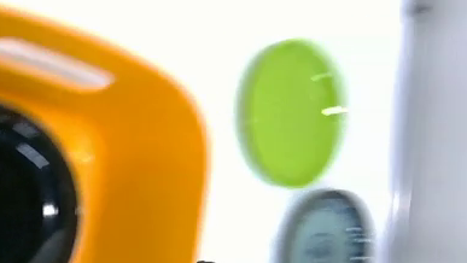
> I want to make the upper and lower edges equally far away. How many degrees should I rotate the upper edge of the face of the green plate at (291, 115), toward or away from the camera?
Turn it toward the camera by 5 degrees.
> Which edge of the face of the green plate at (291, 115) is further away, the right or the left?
The right edge.
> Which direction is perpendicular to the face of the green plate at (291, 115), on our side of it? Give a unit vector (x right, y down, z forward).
(0.73, -0.03, -0.68)
